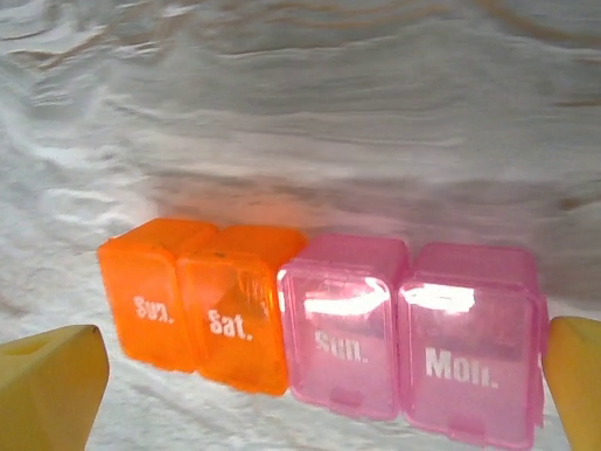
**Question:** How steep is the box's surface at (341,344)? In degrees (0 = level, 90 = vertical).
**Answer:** 2 deg

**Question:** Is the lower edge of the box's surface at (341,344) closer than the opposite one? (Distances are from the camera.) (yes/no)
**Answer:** no

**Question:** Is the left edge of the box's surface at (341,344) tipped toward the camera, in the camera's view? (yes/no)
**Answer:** no

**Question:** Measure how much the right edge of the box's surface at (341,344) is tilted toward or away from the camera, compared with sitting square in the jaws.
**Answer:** toward the camera by 22 deg

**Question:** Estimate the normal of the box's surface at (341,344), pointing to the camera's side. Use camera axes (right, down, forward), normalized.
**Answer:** (-0.41, 0.36, -0.84)

